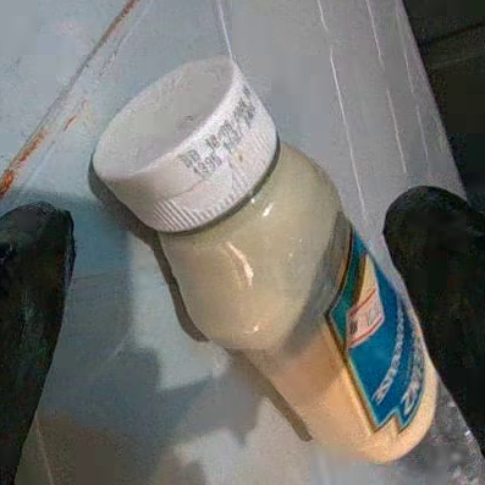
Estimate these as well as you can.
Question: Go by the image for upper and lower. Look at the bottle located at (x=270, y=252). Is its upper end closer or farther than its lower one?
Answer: closer

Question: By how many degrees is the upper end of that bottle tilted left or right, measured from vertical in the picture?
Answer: 35° left

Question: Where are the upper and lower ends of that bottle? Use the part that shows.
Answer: (x=151, y=84) and (x=409, y=450)

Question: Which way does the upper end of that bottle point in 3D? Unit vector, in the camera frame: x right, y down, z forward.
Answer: x=-0.49, y=-0.68, z=-0.54

